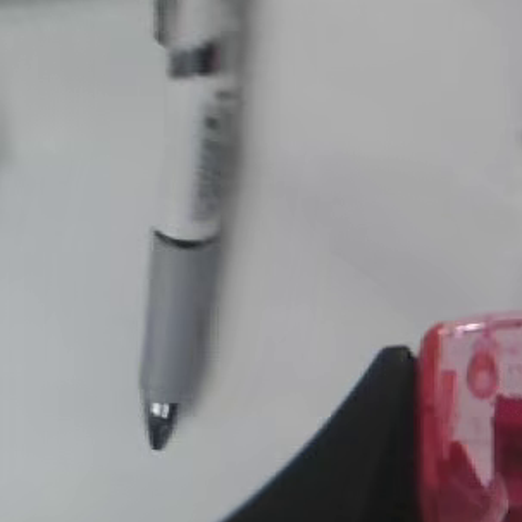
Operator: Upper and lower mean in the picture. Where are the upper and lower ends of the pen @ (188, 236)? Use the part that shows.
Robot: (208, 34) and (165, 448)
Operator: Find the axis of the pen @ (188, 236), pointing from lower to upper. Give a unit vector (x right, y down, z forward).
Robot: (0.10, -0.84, -0.53)
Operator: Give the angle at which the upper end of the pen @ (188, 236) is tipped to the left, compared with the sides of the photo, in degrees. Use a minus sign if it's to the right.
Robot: -6
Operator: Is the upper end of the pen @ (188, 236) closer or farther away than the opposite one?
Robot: closer
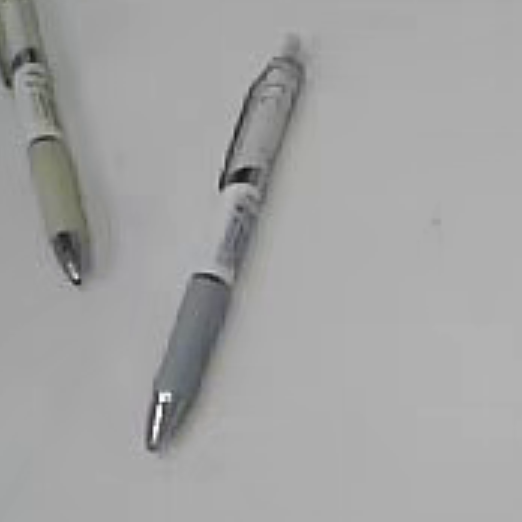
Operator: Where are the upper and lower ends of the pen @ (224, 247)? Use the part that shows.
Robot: (292, 37) and (157, 452)
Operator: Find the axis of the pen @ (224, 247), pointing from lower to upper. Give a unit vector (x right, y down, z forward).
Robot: (0.27, -0.83, 0.49)
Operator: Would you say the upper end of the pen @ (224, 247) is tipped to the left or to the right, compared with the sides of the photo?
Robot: right
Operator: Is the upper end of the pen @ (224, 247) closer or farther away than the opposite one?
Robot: farther away
